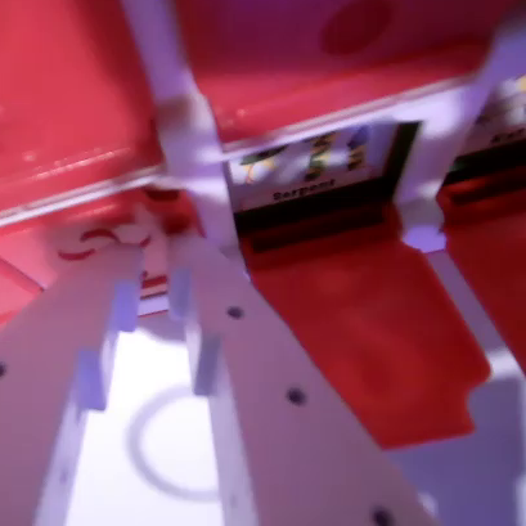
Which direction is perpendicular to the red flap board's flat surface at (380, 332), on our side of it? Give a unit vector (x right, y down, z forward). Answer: [-0.04, -0.43, -0.90]
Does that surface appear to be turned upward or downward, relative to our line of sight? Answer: up
